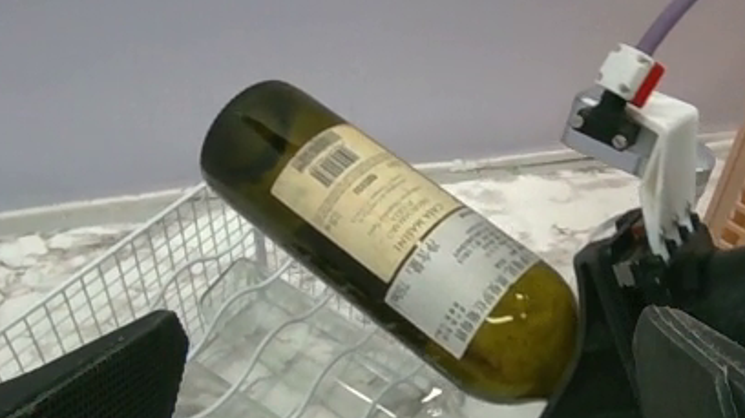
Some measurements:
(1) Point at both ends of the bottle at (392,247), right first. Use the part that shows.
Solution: (564,377) and (218,114)
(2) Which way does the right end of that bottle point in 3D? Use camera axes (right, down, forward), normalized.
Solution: x=0.74, y=0.56, z=-0.38
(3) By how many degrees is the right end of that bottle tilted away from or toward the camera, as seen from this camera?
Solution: 21° toward the camera.
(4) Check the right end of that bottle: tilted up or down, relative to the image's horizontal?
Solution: Down.
